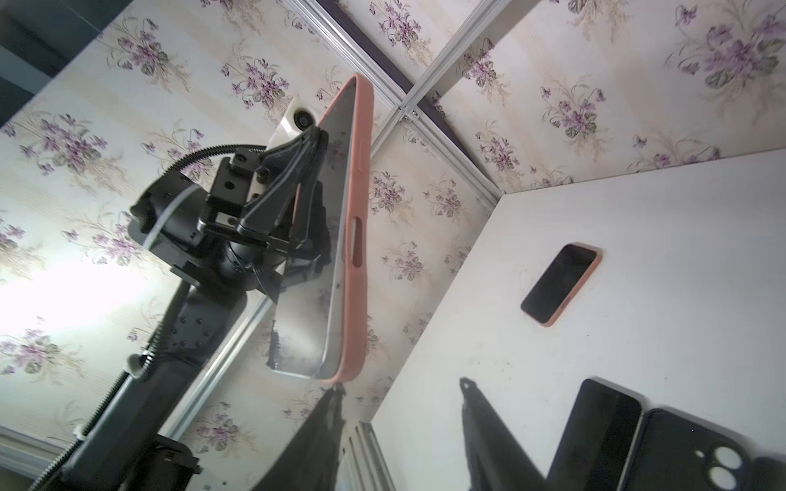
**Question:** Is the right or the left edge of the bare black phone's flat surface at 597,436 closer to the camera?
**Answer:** Right

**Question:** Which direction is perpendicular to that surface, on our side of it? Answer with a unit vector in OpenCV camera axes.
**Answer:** (-0.78, -0.55, -0.31)

